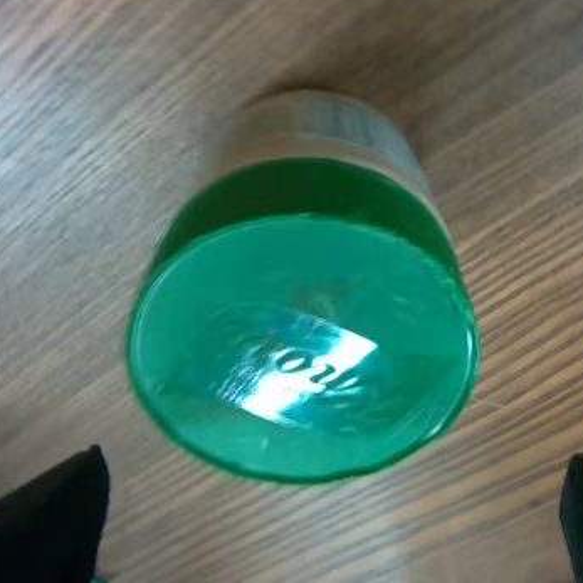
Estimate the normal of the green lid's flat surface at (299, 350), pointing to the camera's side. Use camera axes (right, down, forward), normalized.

x=-0.05, y=0.48, z=-0.87

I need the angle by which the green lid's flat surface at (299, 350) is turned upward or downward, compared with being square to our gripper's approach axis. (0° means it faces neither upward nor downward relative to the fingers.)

down by 3 degrees

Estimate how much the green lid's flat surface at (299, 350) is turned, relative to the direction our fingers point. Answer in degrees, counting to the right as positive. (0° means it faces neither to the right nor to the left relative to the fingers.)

2

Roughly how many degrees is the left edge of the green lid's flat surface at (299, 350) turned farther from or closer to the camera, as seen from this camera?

farther by 2 degrees

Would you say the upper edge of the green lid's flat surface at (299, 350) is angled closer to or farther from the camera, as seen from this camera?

closer

